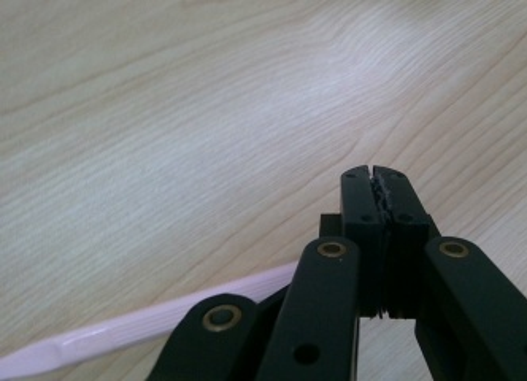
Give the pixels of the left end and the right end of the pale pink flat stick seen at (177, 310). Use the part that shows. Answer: (0, 375) and (298, 266)
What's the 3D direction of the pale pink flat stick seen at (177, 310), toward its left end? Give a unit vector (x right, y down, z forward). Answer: [-0.95, 0.30, -0.02]
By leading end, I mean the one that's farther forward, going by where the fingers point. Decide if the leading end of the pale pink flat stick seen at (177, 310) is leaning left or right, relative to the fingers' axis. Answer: right
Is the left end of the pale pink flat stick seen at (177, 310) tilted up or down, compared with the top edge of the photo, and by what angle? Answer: 20° down
